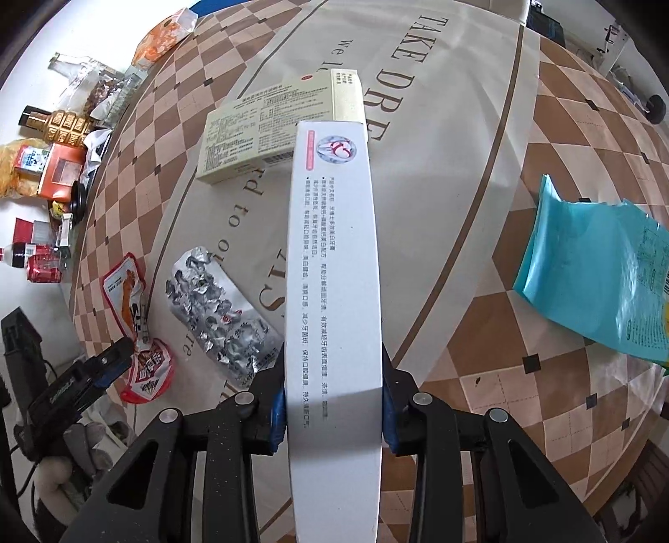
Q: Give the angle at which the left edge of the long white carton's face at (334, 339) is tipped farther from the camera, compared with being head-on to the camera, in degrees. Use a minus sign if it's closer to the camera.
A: -3
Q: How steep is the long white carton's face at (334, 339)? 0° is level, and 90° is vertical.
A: 22 degrees
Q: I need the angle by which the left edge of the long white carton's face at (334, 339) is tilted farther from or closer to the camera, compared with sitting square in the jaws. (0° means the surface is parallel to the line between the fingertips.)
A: closer to the camera by 2 degrees
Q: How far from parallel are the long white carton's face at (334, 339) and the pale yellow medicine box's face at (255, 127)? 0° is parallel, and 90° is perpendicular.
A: 23 degrees
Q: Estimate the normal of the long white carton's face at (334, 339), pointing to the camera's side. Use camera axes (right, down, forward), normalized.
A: [0.05, -0.27, -0.96]
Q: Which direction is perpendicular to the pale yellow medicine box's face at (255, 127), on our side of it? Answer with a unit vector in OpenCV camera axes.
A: [-0.28, -0.02, -0.96]
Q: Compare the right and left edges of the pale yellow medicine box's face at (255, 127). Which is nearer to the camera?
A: the right edge
